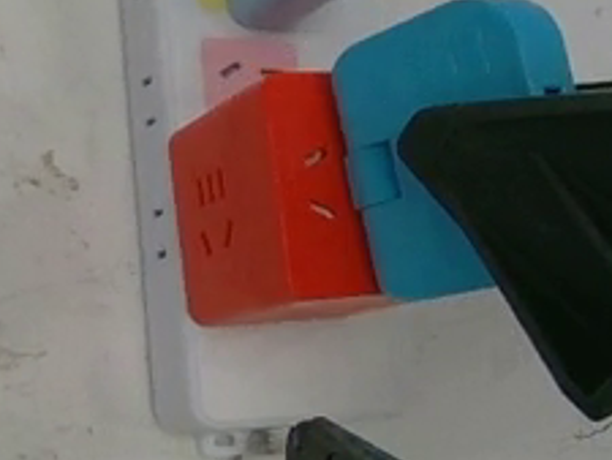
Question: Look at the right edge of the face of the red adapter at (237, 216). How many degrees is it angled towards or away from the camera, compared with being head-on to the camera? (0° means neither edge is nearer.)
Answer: 61° towards.

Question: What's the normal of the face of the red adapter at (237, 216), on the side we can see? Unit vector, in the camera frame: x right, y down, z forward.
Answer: x=-0.85, y=0.08, z=-0.52

